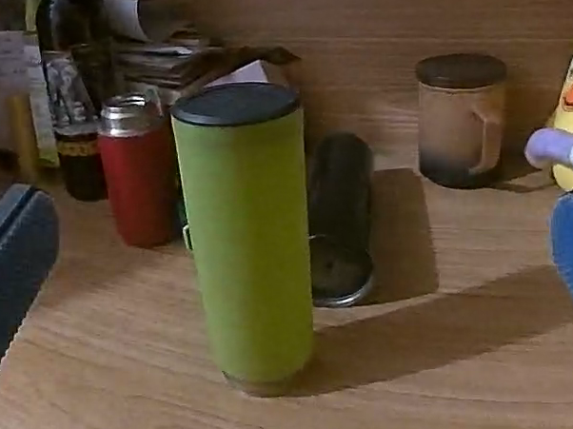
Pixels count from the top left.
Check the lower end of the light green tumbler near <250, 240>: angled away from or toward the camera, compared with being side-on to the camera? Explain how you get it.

Ends: lower <269, 395>; upper <236, 83>
Axis, upper to lower (right, down, forward): x=0.06, y=0.87, z=0.48
Result: Away.

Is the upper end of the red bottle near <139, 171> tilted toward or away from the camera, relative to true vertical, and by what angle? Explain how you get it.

Ends: upper <129, 95>; lower <151, 246>
Axis, lower to upper (right, down, forward): x=-0.07, y=-0.90, z=-0.42
Up: x=-0.07, y=-0.87, z=-0.48
Result: Away by 4°.

